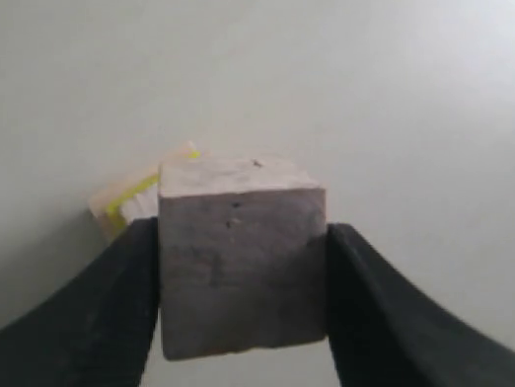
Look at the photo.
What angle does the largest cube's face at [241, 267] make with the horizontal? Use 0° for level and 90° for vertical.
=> 16 deg.
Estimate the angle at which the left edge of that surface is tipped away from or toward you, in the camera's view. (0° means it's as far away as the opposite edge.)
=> Toward by 8 deg.
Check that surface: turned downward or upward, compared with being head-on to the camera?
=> Down.
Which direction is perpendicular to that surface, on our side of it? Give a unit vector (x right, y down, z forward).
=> [0.16, 0.18, -0.97]
